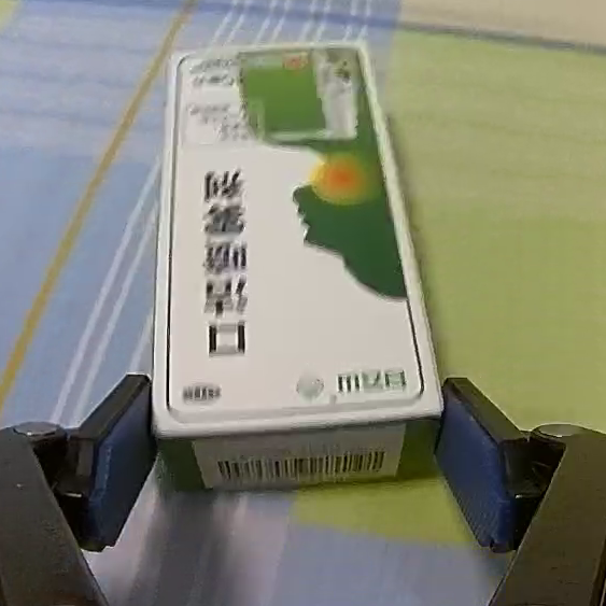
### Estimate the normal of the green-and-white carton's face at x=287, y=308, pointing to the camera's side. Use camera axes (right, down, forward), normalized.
[-0.02, -0.55, -0.83]

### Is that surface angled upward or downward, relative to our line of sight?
up

